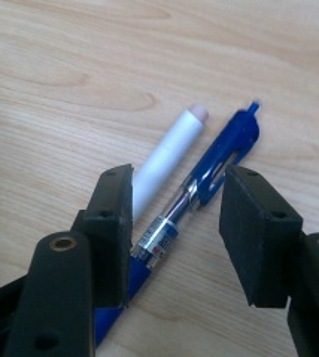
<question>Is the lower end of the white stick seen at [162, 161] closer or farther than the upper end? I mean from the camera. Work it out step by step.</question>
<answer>Ends: lower [125, 215]; upper [201, 105]
Axis, upper to lower (right, down, forward): (-0.54, 0.80, -0.26)
Result: Closer</answer>
